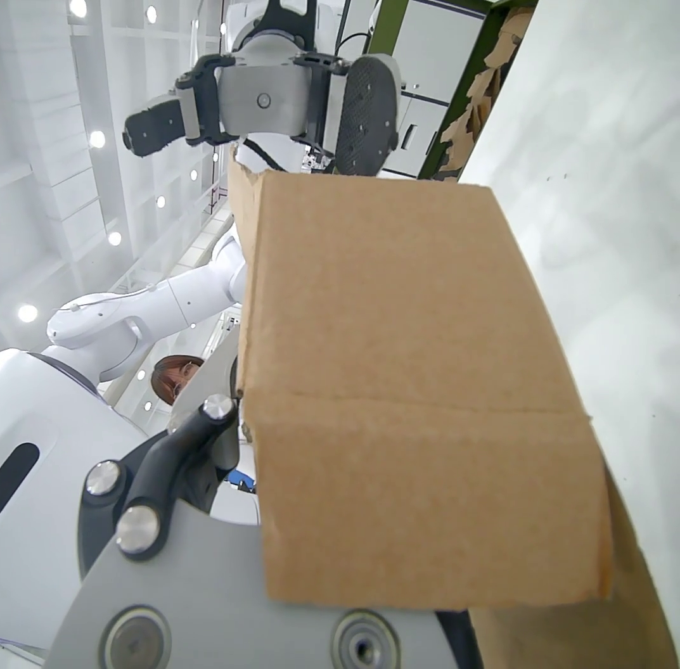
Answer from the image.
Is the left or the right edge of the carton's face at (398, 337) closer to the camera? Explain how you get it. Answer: Normal (right, down, forward): x=0.18, y=-0.51, z=-0.84
Result: The left edge.
